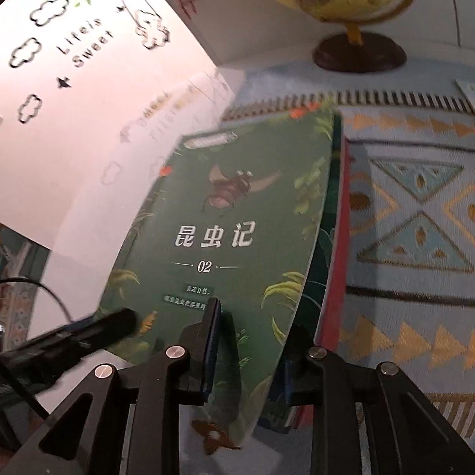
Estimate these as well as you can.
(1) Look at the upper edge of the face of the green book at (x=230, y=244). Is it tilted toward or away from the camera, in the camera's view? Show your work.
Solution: Normal (right, down, forward): (-0.43, -0.46, -0.78)
Result: Away from the camera
